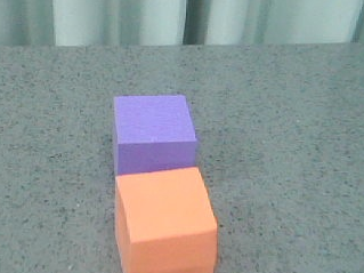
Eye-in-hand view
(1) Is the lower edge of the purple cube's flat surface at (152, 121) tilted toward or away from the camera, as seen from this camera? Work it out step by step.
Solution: Normal (right, down, forward): x=0.08, y=-0.76, z=-0.64
Result: toward
